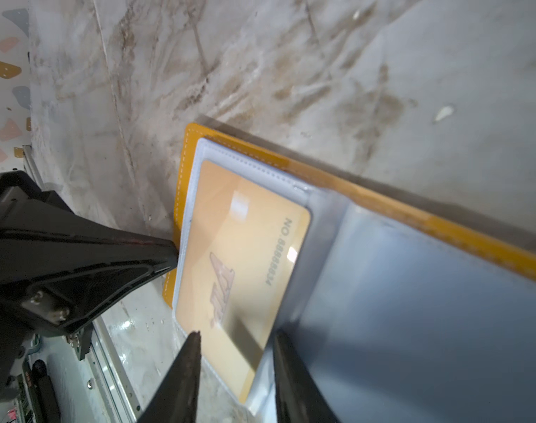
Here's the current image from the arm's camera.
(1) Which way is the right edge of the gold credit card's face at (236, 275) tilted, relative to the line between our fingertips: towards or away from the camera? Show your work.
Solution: Normal (right, down, forward): x=-0.59, y=0.09, z=-0.81
Line between the fingertips: x=0.99, y=0.00, z=0.14
Result: Towards
